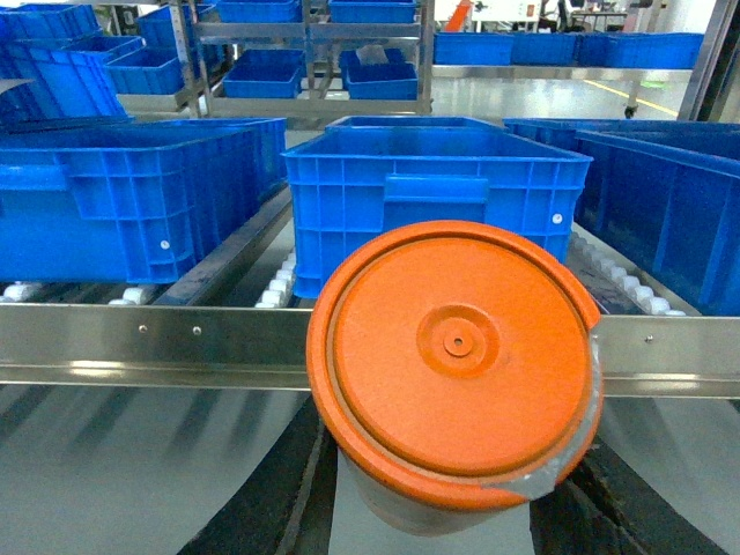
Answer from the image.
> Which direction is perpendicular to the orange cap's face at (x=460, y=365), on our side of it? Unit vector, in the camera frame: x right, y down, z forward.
[-0.02, -0.29, -0.96]
